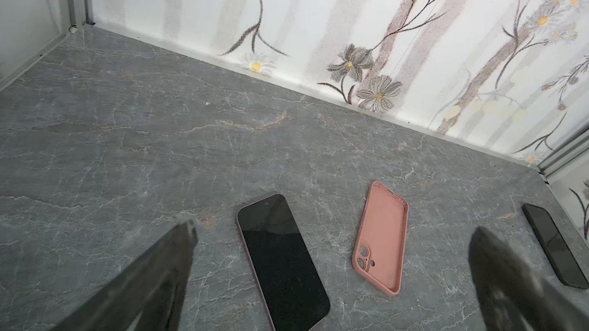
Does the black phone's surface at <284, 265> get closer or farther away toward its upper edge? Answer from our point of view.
farther away
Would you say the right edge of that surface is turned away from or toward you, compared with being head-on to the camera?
away
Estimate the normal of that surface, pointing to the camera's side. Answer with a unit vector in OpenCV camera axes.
[0.32, -0.50, -0.81]
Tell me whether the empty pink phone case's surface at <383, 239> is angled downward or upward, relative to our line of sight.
up
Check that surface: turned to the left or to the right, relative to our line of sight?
right
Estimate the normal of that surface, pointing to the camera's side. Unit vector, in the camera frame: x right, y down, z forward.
[0.33, -0.53, -0.78]
